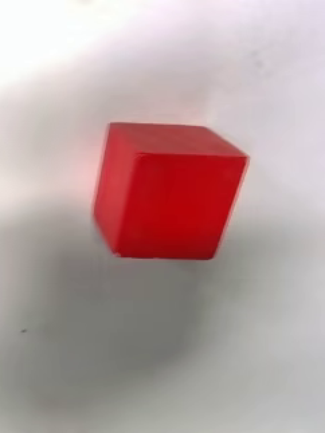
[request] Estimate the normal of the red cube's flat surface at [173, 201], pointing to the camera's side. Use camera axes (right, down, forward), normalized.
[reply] x=0.32, y=0.40, z=-0.86
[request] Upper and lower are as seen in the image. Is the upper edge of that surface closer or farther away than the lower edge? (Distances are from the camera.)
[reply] Closer.
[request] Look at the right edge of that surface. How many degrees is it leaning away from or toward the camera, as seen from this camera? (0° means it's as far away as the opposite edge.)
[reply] Away by 22°.
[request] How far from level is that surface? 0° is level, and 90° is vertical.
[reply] 1°.
